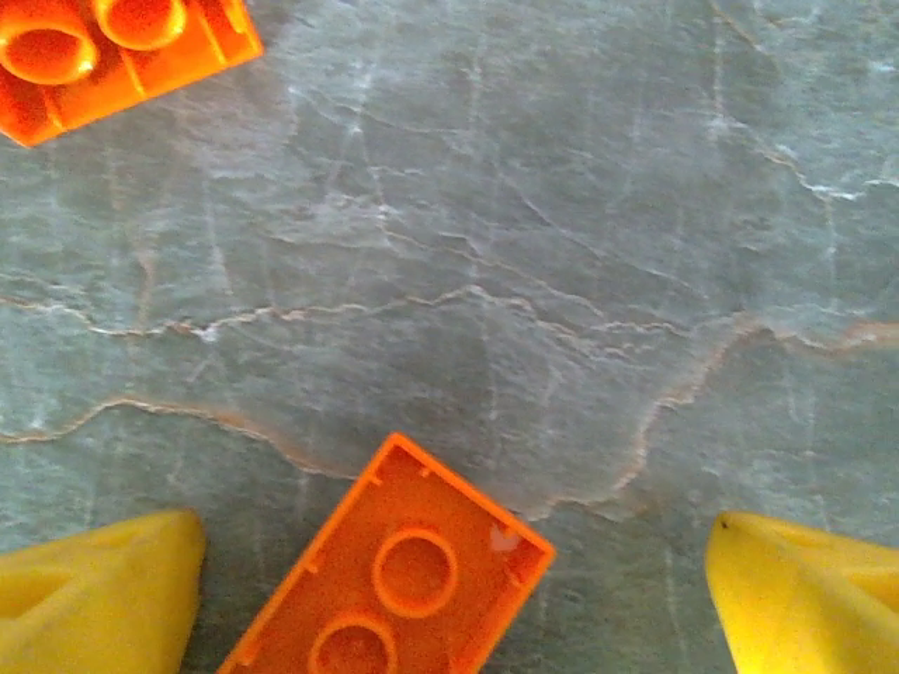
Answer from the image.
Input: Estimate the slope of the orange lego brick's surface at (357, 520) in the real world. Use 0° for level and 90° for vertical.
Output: 4°
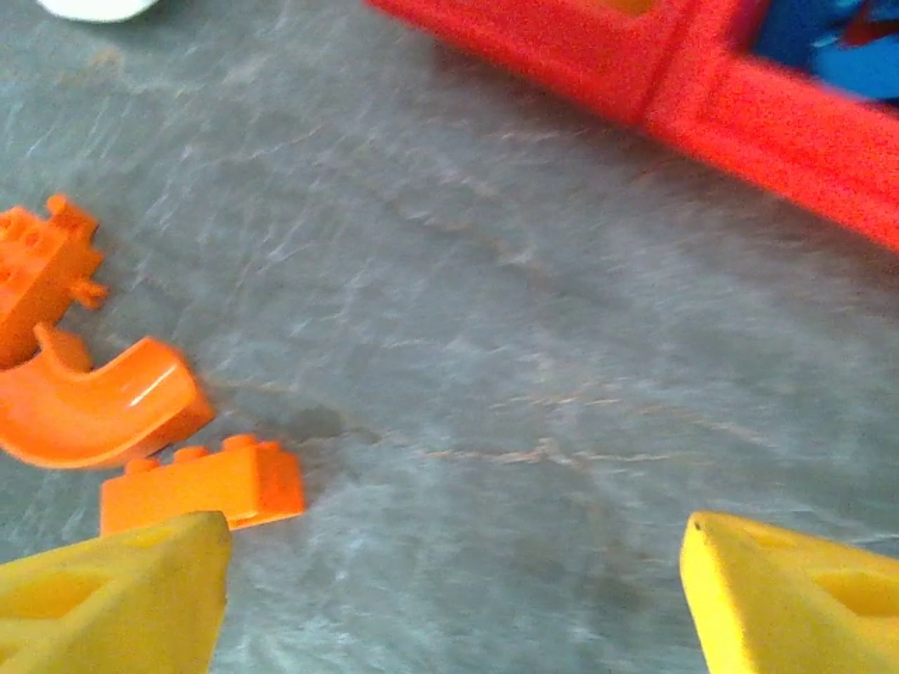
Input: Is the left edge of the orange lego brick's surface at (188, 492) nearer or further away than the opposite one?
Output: further away
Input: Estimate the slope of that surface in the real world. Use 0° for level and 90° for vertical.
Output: 1°
